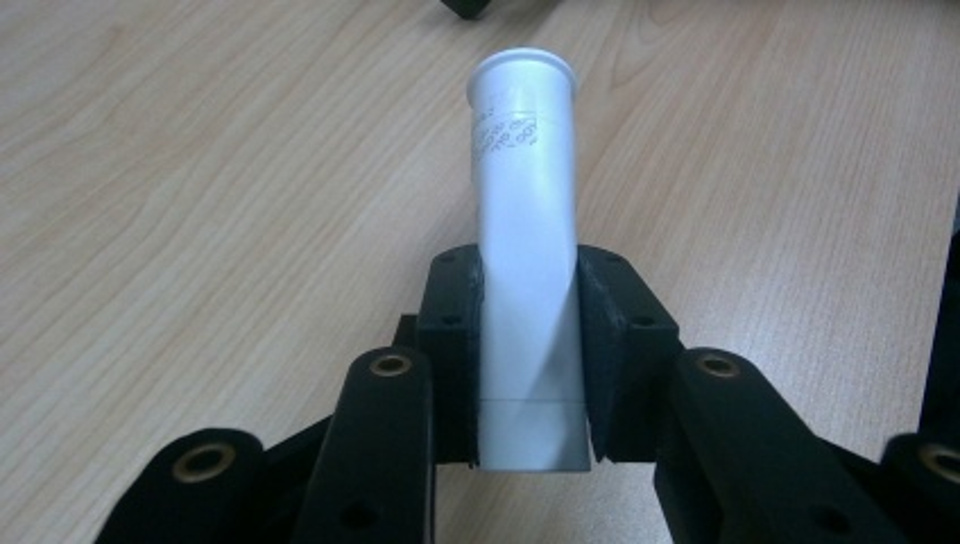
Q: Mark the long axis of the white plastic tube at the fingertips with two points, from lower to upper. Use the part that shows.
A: (534, 470) and (522, 48)
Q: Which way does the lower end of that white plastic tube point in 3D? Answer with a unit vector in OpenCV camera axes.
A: [0.00, 0.97, -0.25]
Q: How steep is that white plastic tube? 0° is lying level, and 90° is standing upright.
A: 13°
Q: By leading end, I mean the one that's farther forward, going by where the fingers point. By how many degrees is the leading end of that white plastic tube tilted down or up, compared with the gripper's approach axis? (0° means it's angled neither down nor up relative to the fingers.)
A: up by 57°
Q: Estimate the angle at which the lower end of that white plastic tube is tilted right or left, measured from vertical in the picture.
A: right by 2°
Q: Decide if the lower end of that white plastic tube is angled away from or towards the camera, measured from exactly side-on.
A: towards
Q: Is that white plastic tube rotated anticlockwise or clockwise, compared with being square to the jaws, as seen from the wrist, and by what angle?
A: 0°
